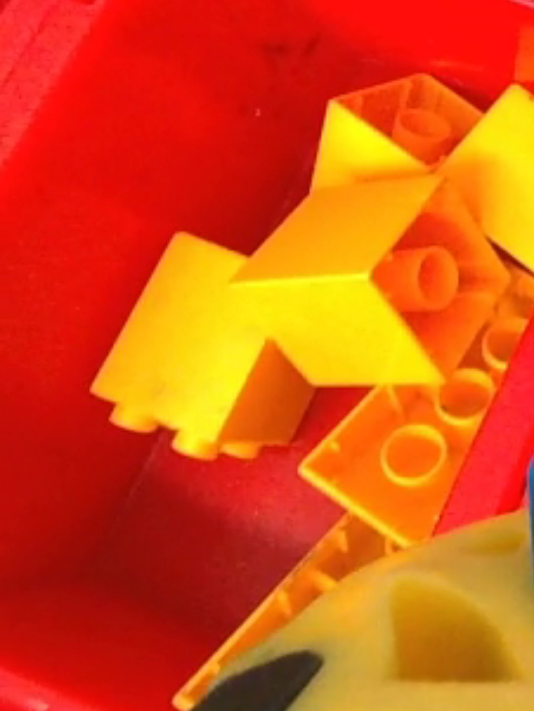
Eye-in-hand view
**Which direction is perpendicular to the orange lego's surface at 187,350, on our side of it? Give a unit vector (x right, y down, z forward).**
[-0.49, -0.10, -0.87]

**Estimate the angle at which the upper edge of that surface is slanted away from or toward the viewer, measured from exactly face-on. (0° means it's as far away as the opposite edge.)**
7° away from the viewer.

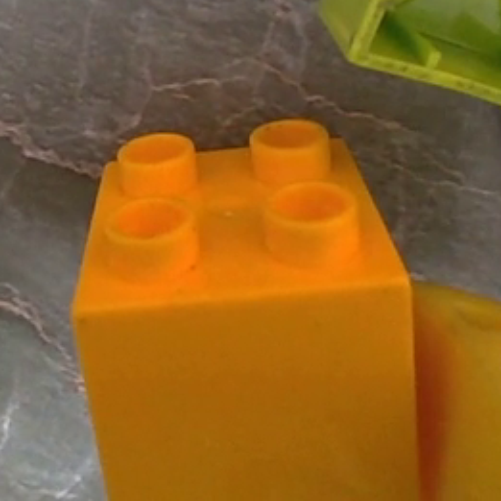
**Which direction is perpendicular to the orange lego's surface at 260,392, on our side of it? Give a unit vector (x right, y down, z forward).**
[0.08, 0.53, -0.85]

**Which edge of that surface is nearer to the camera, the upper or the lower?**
The upper edge.

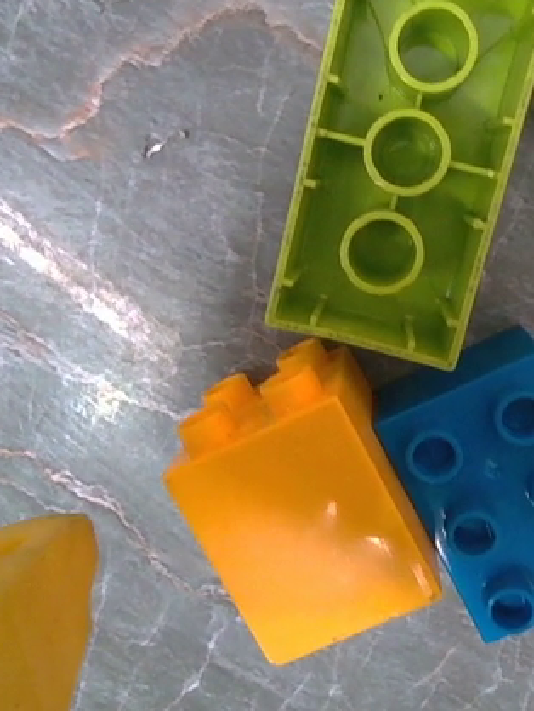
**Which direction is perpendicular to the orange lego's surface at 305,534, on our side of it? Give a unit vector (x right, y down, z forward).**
[-0.19, 0.24, -0.95]

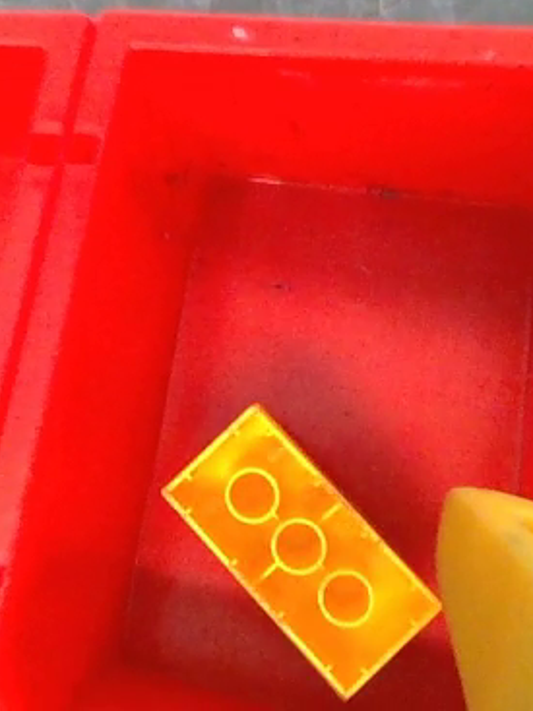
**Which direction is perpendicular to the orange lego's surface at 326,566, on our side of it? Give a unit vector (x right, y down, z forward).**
[-0.05, -0.06, -1.00]

